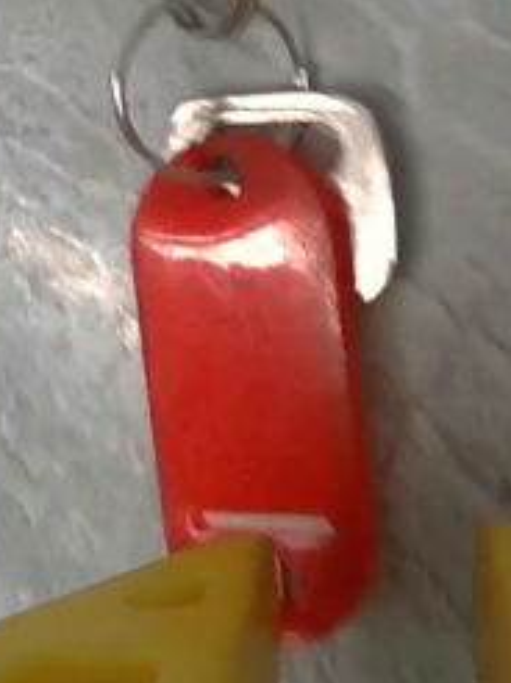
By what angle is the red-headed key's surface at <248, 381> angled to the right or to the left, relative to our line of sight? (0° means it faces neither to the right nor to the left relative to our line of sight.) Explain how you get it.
Normal (right, down, forward): (-0.34, 0.23, -0.91)
Result: 21 degrees to the left.
